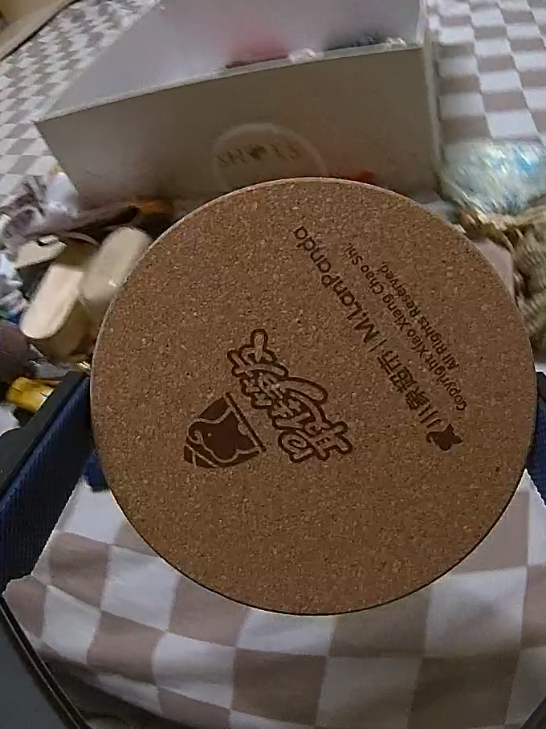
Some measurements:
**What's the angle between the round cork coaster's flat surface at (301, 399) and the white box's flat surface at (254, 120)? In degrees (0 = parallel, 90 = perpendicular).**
63°

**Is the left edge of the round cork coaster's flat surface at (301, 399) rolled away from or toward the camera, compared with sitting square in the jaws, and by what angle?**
away by 3°

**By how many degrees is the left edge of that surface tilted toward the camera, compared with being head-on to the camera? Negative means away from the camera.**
-4

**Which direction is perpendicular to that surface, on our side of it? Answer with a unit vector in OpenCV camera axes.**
(-0.12, -0.03, -0.99)

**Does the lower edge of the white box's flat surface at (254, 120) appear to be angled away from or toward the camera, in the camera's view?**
away

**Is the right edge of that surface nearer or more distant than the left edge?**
nearer

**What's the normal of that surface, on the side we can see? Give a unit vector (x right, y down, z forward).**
(-0.22, 0.86, -0.46)

